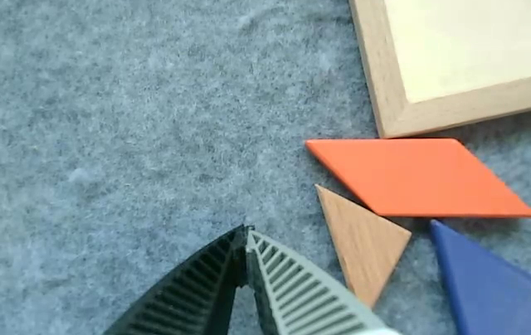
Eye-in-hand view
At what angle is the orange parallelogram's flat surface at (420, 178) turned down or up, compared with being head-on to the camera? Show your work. Normal (right, down, forward): [-0.12, -0.13, -0.99]
Result: 6° up
